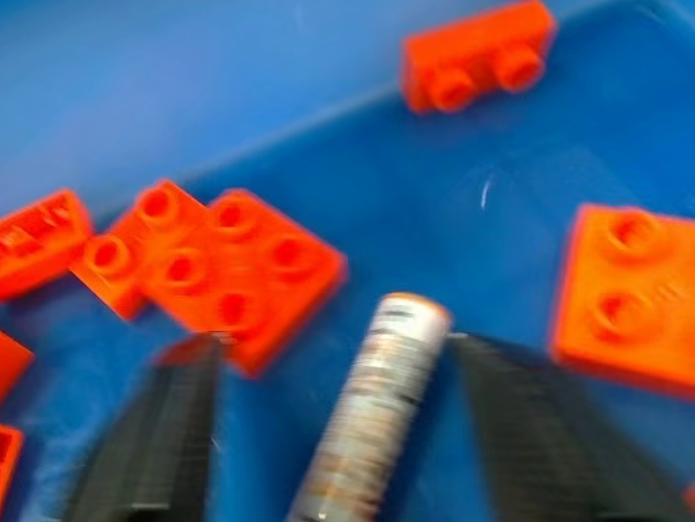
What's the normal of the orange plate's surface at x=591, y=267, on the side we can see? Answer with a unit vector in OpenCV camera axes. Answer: [-0.07, -0.52, -0.85]
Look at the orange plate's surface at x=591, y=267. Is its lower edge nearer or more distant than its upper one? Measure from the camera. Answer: nearer
